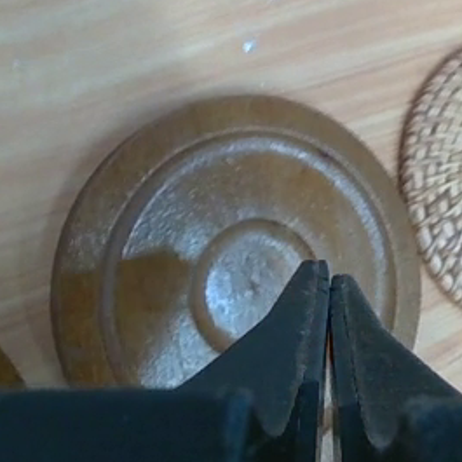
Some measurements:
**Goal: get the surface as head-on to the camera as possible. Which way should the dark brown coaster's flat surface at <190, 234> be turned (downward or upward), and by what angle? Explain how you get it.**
Normal (right, down, forward): x=0.39, y=0.03, z=-0.92
Result: Turn it upward by 2°

